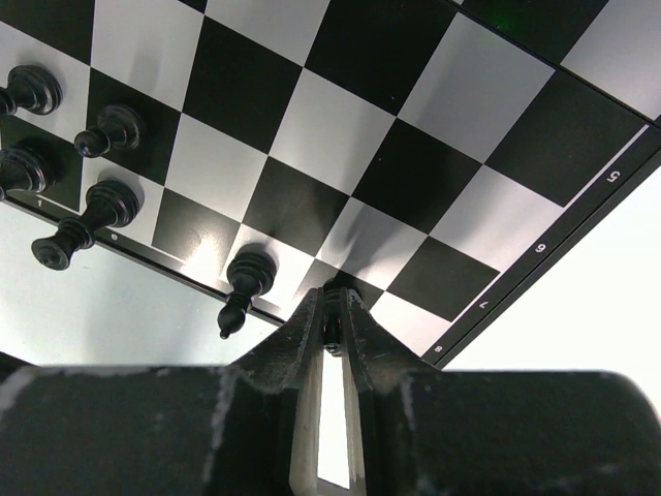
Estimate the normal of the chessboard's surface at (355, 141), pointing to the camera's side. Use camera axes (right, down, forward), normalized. x=-0.16, y=0.57, z=-0.80
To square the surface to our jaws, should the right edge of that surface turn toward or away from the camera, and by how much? Turn it away from the camera by 9°.
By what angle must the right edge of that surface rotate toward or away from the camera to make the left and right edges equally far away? Turn it away from the camera by 7°.
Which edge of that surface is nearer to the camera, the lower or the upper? Upper.
